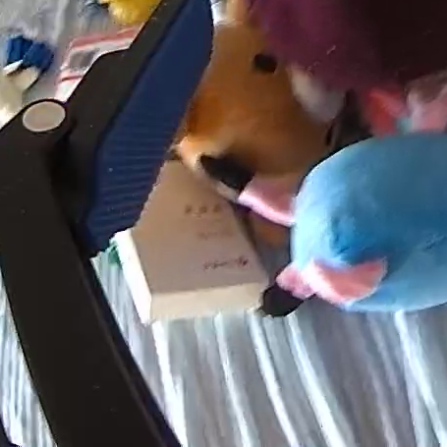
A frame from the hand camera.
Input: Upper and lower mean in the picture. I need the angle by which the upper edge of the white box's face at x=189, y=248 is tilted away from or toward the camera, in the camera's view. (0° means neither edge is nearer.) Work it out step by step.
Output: Normal (right, down, forward): [0.18, -0.62, -0.76]
Result: 36° away.
